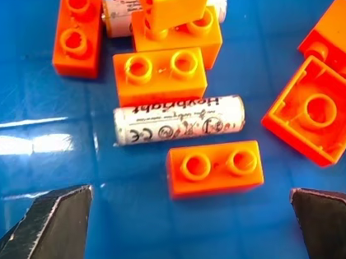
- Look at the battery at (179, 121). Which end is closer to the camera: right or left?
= Left.
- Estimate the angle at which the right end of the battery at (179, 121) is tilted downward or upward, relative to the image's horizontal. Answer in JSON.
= {"direction": "up", "degrees": 8}
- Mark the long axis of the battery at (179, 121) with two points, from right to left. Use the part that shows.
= (244, 112) and (115, 130)
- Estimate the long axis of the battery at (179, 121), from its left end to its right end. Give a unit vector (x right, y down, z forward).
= [0.98, -0.14, 0.16]
